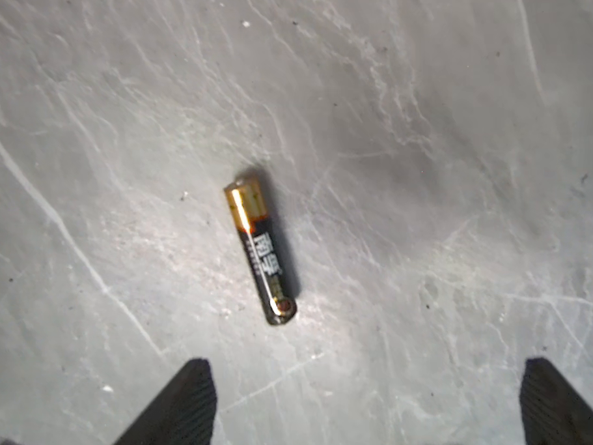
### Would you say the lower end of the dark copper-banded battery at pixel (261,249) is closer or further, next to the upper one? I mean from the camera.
Further

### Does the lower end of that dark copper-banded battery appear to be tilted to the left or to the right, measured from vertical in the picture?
Right

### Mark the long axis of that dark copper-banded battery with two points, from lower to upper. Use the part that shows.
(281,324) and (242,177)

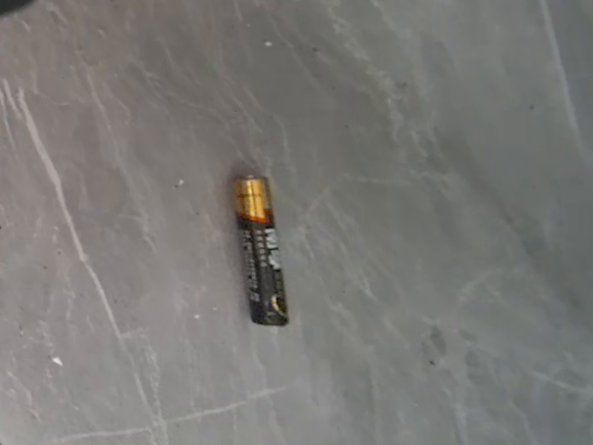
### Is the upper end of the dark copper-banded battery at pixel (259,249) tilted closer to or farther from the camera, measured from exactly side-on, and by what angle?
7° closer

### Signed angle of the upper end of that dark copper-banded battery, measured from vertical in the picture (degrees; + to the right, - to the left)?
-9

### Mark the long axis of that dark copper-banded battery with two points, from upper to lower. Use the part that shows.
(247,176) and (271,325)

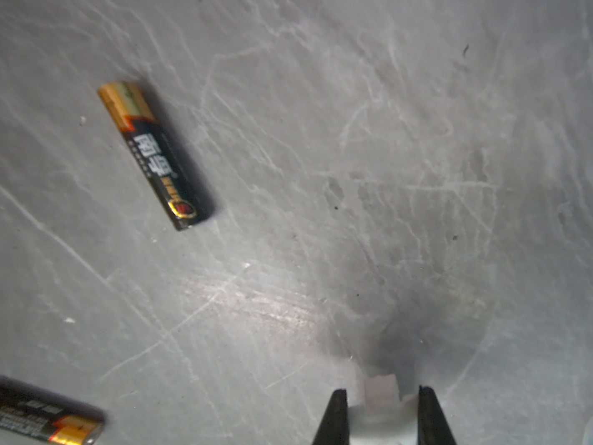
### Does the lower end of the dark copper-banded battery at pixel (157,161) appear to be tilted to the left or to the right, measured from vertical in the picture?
Right

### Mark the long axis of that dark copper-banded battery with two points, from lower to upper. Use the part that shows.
(192,226) and (114,82)

